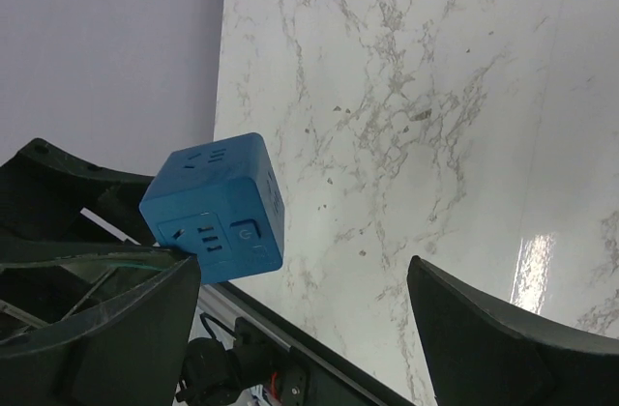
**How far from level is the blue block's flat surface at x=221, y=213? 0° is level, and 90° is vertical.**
58°

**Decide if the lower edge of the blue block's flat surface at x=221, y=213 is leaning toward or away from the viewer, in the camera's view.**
away from the viewer

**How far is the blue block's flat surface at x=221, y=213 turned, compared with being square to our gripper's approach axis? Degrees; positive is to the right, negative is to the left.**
2

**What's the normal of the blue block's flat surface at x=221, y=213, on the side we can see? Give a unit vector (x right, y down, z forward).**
(0.04, 0.48, -0.88)

